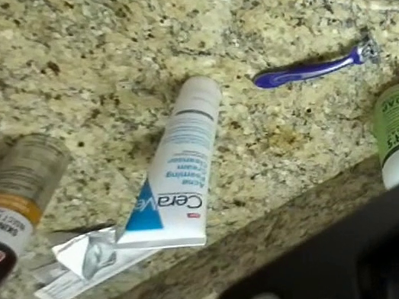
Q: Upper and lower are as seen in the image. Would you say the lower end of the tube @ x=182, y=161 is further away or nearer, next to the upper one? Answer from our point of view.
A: Nearer.
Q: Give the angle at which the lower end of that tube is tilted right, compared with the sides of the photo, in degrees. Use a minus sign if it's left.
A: -15
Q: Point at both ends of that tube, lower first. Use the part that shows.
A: x=158, y=252 and x=205, y=77
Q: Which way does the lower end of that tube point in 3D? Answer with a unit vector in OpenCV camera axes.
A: (-0.14, 0.68, -0.72)
